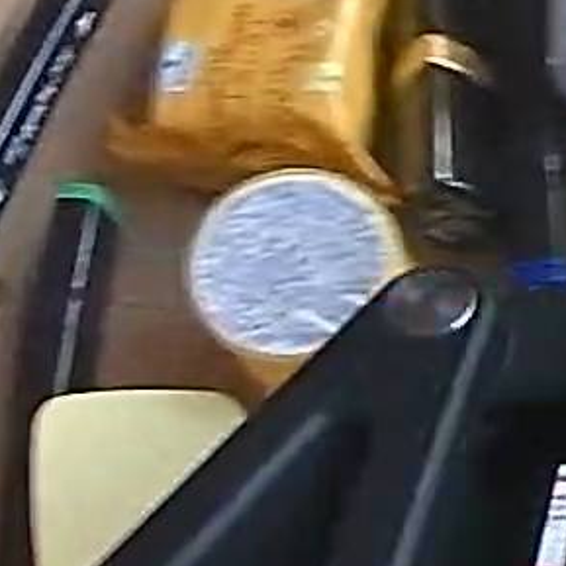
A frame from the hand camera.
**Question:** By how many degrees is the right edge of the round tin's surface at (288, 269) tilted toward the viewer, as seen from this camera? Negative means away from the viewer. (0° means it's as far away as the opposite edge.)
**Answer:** 22

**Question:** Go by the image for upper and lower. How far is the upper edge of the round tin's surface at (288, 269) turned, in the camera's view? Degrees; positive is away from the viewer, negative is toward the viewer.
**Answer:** 33

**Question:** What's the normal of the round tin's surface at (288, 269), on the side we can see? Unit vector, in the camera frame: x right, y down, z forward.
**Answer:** x=-0.32, y=-0.51, z=-0.80

